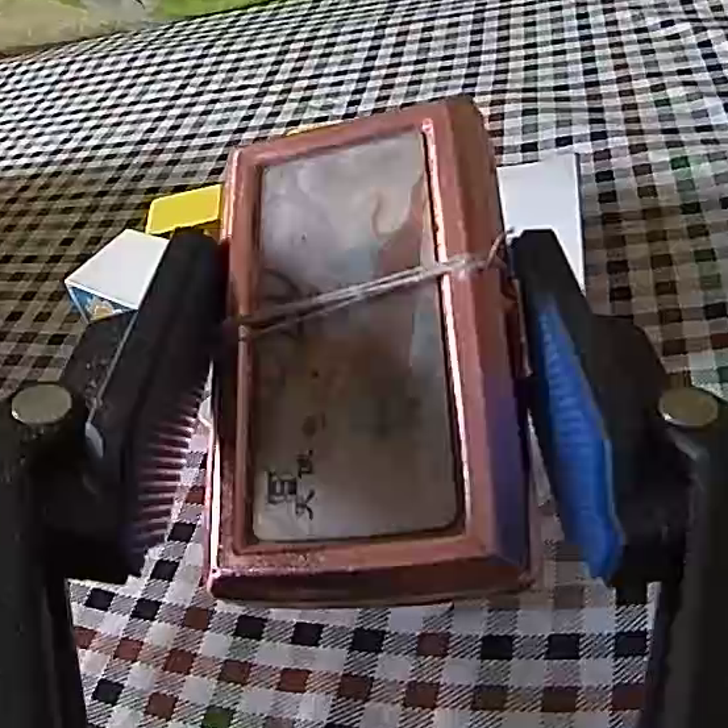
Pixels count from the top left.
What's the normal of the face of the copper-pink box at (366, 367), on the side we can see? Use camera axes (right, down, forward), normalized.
(-0.30, -0.33, -0.90)

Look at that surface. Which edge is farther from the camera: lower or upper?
upper

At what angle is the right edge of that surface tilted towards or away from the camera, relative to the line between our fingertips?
18° towards

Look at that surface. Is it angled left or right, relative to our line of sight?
left

